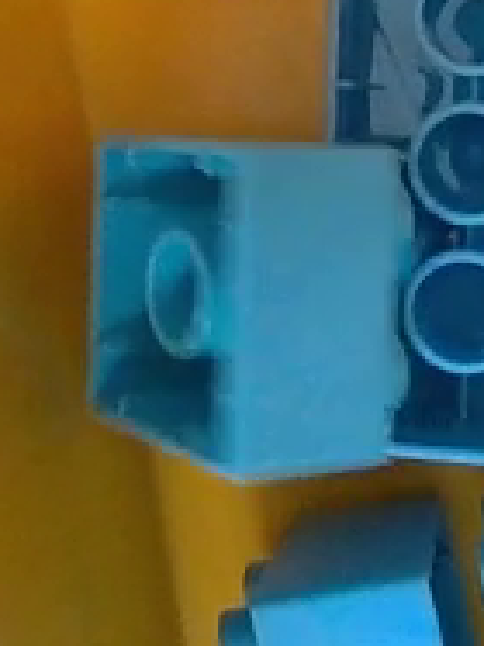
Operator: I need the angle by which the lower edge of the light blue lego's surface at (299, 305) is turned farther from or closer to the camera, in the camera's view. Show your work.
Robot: Normal (right, down, forward): x=0.49, y=0.16, z=-0.86
Result: Farther from the camera by 10 degrees
